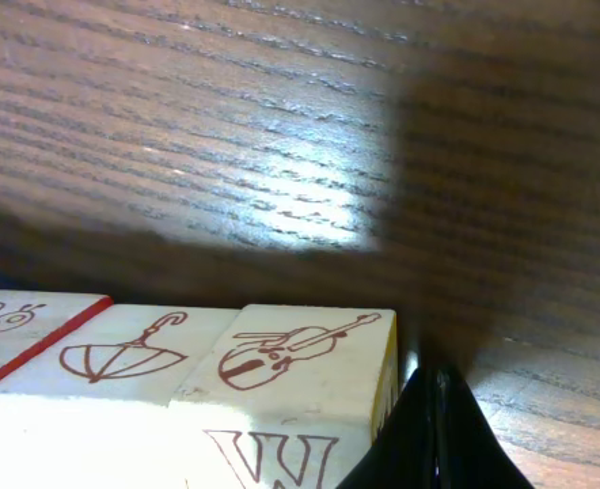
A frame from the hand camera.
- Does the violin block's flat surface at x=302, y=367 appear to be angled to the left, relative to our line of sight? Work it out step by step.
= Normal (right, down, forward): [-0.13, -0.88, -0.46]
Result: Yep
